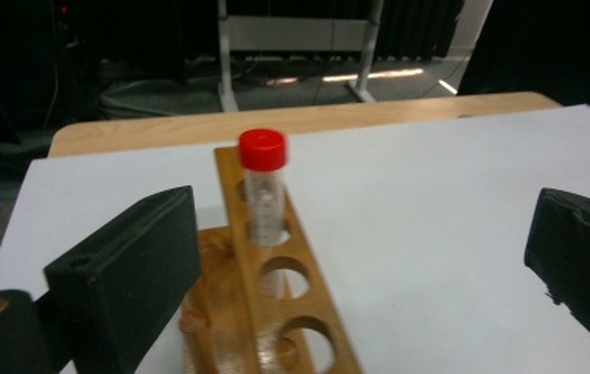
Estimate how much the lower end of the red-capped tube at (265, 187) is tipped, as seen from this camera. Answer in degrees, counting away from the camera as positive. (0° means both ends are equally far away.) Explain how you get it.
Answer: Ends: lower (267, 245); upper (262, 128)
Axis, upper to lower (right, down, forward): [-0.02, 0.78, 0.62]
Result: 40
